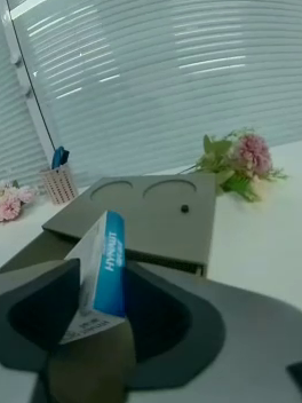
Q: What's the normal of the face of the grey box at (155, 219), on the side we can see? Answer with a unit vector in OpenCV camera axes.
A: x=-0.17, y=-0.84, z=-0.52
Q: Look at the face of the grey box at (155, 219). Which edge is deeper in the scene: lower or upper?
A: upper
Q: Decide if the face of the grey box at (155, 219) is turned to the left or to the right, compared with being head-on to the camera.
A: left
